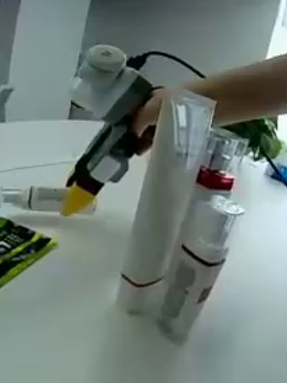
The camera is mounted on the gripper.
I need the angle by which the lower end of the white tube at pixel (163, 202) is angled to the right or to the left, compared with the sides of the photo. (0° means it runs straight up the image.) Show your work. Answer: Ends: lower (131, 312); upper (193, 93)
Result: 16 degrees to the left
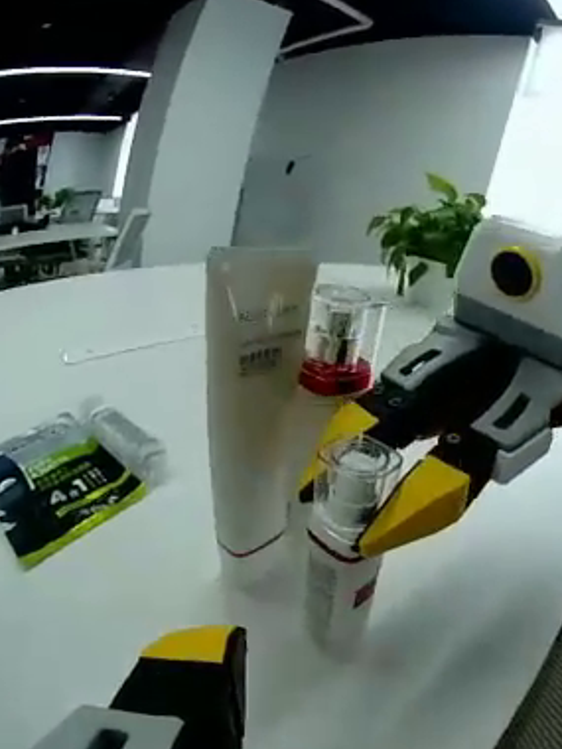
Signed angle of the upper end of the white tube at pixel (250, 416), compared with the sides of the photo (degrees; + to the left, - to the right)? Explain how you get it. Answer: Ends: upper (267, 249); lower (252, 584)
Result: -2
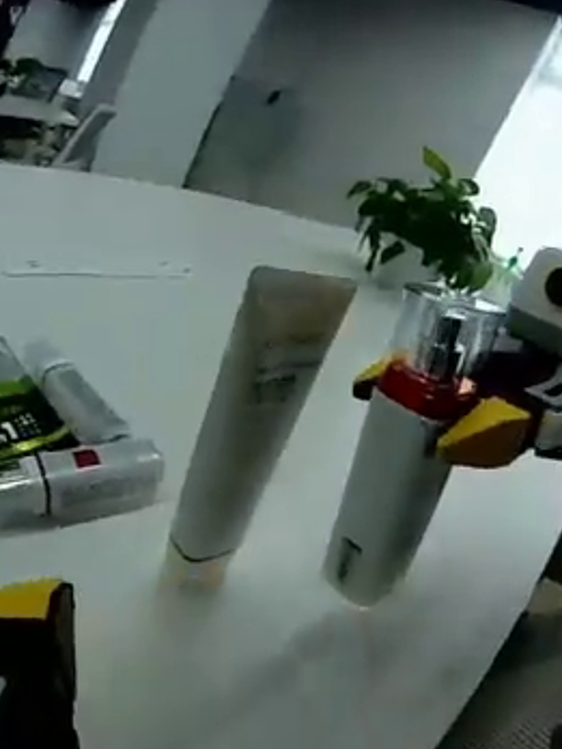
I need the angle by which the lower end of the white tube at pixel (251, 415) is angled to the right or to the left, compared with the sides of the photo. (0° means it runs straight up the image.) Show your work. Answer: Ends: lower (193, 566); upper (314, 265)
Result: 22 degrees to the left
